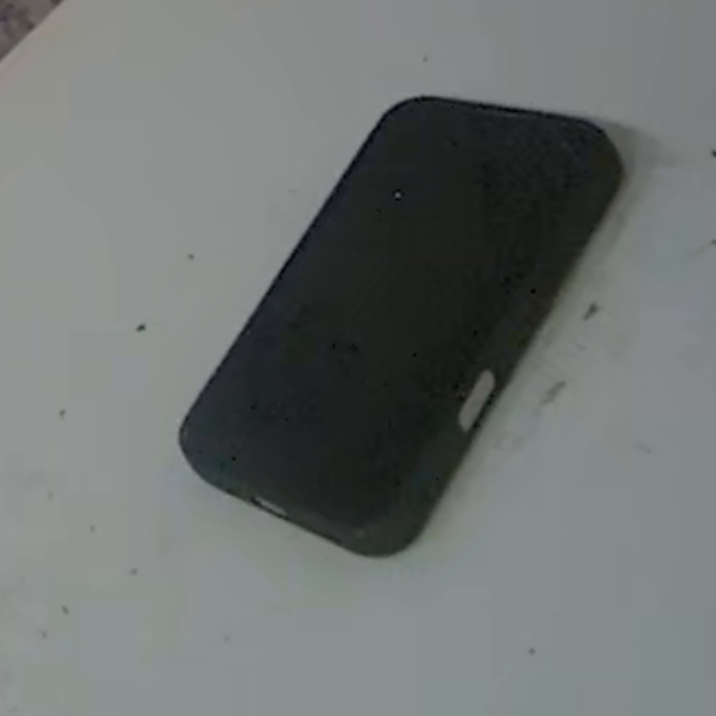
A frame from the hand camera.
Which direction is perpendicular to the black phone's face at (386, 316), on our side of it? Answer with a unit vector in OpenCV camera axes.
(-0.39, -0.61, -0.69)
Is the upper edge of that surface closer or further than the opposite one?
Further
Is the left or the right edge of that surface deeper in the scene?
Left
